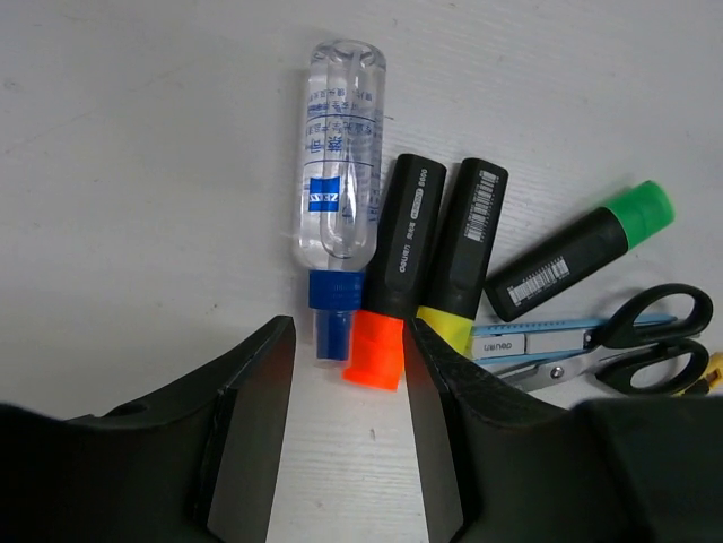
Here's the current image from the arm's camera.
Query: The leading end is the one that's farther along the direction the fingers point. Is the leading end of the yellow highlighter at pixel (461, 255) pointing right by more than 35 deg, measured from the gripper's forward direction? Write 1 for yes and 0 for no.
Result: 0
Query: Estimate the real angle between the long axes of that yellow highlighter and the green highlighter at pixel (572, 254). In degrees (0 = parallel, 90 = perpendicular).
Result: 43 deg.
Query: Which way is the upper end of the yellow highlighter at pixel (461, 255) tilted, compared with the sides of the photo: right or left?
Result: Right.
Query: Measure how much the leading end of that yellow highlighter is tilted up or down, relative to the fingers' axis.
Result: 34 deg up.
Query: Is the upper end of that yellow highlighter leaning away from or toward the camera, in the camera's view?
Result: Away.
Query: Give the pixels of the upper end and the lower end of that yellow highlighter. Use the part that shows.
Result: (487, 160) and (436, 347)
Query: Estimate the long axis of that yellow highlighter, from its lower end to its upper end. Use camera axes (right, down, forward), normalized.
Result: (0.28, -0.96, 0.09)
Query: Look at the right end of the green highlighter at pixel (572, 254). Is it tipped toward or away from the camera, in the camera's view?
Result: Away.
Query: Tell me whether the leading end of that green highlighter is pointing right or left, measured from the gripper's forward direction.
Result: Right.
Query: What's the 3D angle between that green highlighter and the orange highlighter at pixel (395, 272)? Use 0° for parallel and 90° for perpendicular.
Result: 44 deg.
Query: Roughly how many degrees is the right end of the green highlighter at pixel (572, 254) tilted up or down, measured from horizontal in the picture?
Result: 32 deg up.
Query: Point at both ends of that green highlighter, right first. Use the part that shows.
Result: (667, 195) and (491, 305)
